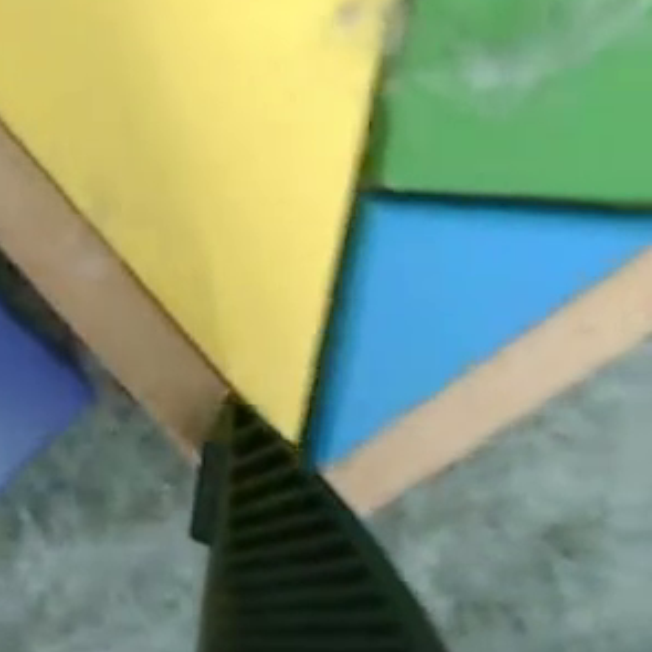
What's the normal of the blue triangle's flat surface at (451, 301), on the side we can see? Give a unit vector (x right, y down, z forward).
(0.32, 0.36, -0.88)

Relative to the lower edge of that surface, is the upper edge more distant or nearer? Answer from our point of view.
Nearer

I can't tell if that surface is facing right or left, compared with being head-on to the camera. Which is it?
Right

